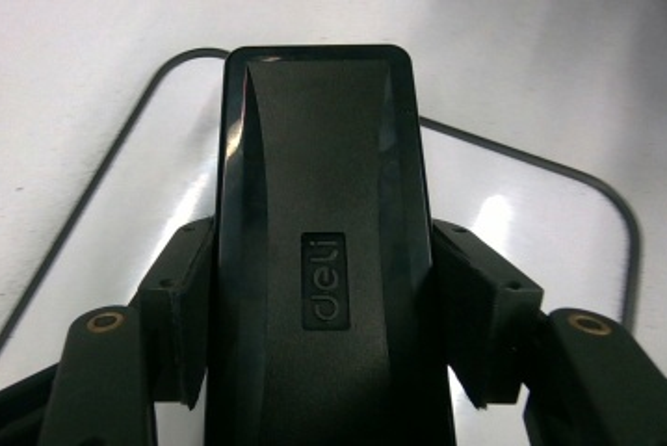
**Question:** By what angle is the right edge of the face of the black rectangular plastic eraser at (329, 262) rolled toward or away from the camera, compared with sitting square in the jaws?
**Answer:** 0 degrees

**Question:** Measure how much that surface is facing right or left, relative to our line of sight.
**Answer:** 6 degrees right

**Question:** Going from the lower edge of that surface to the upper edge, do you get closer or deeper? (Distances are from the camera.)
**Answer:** Deeper

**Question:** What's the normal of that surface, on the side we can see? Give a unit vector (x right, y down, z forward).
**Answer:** (0.12, -0.27, -0.96)

